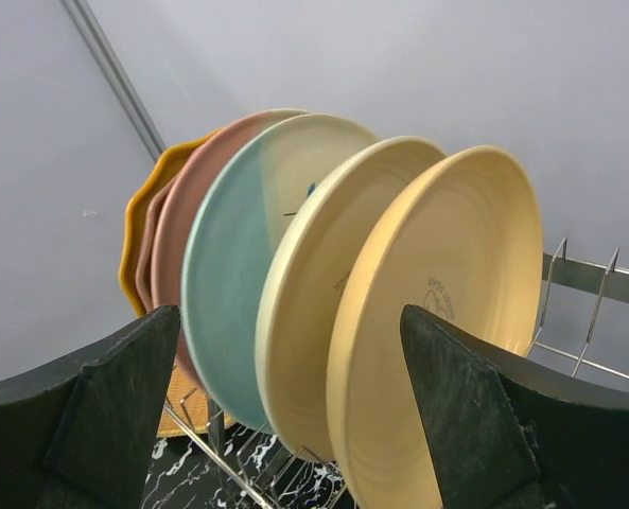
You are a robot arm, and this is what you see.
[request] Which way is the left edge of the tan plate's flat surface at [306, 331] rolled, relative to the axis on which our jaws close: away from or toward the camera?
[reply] Toward the camera.
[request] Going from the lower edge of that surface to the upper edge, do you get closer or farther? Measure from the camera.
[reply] Closer.
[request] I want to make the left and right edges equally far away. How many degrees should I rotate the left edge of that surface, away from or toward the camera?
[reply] Turn it 49 degrees away from the camera.
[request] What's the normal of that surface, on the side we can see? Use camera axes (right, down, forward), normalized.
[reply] x=0.74, y=0.17, z=-0.65
